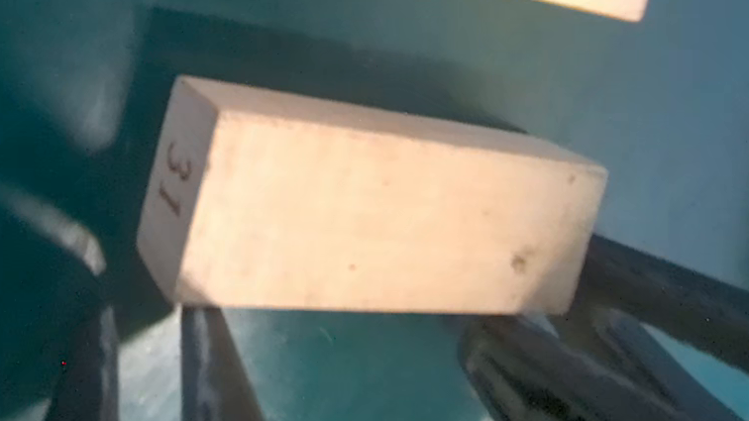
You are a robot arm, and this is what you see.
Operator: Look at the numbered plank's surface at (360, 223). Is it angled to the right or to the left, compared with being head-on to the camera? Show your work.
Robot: Normal (right, down, forward): x=0.58, y=0.44, z=-0.69
Result: to the right
